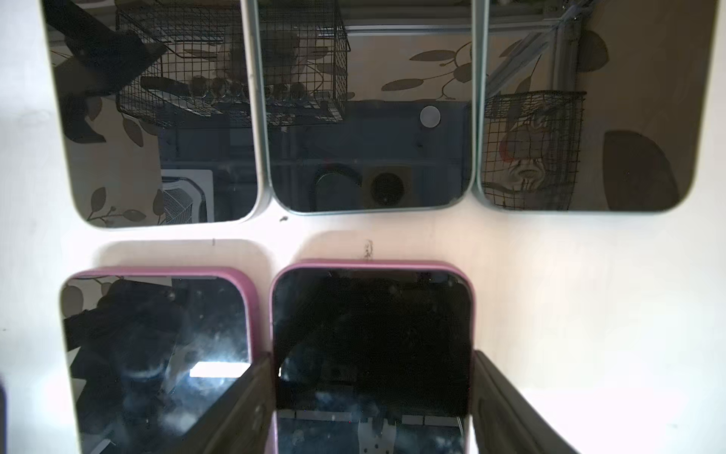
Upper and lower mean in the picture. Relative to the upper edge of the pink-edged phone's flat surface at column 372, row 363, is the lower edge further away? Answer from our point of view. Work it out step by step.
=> Normal (right, down, forward): [-0.08, 0.12, -0.99]
Result: Yes
